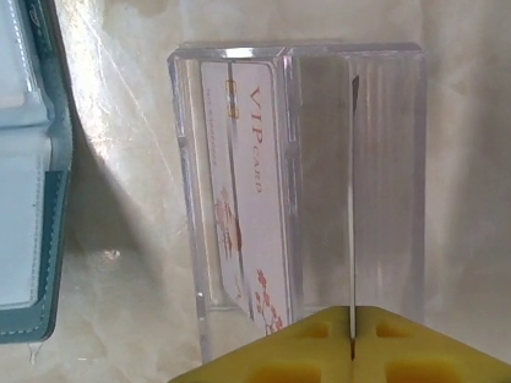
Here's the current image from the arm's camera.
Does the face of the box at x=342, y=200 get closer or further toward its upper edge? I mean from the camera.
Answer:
closer
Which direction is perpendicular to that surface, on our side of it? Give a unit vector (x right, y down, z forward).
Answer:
(-0.22, 0.30, -0.93)
